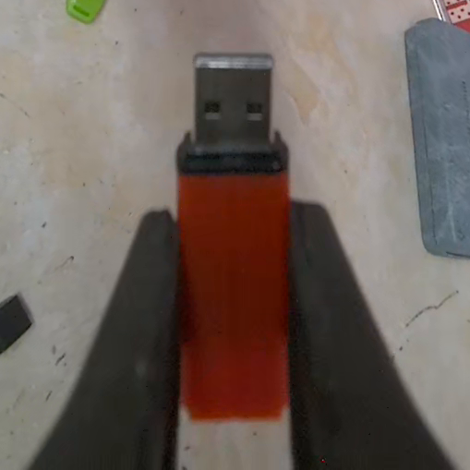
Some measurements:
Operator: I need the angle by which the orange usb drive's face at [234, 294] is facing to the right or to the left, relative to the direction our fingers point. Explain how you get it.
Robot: Normal (right, down, forward): x=0.01, y=0.43, z=-0.90
Fingers: x=0.00, y=-0.80, z=0.61
Result: 0°
